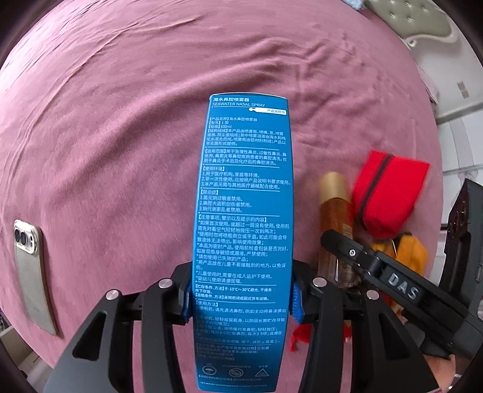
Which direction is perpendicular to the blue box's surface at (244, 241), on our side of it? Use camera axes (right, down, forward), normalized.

[0.01, -0.20, -0.98]

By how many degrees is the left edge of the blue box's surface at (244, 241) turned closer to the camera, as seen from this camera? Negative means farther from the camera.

1

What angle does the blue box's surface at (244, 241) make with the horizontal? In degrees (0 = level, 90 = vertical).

15°

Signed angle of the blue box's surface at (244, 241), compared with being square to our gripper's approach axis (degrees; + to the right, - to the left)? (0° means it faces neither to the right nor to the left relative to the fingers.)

0

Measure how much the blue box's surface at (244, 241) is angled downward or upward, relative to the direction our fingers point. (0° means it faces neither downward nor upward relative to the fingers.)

upward by 25°

